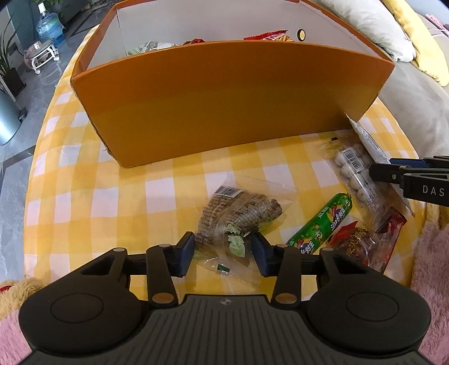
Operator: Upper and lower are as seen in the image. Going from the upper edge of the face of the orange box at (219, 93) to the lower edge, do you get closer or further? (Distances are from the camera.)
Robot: Further.
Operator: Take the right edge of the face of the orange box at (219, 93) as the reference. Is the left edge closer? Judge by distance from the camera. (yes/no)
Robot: Yes.
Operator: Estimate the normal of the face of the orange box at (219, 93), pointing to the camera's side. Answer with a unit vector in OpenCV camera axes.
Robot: (0.27, 0.87, -0.42)
